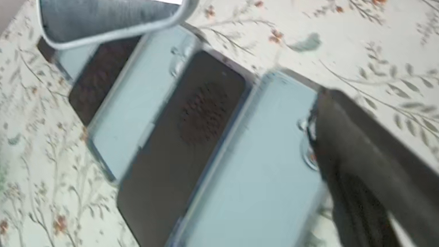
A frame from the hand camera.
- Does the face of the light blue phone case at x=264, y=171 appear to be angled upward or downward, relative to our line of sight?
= Upward
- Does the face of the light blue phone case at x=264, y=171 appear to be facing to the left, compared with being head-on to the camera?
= Yes
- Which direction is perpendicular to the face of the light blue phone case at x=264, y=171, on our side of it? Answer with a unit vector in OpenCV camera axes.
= [-0.52, -0.33, -0.78]
